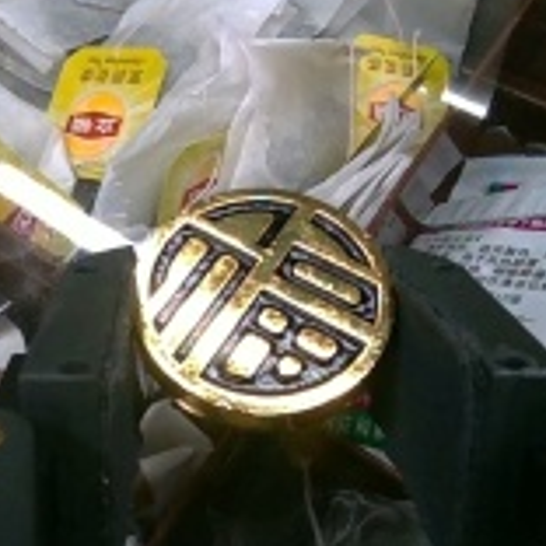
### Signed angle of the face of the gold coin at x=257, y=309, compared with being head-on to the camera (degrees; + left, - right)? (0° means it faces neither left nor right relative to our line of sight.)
0

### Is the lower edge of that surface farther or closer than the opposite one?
closer

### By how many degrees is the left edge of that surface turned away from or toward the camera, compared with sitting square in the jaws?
5° away

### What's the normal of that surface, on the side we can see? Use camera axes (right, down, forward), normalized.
[0.01, -0.56, -0.83]

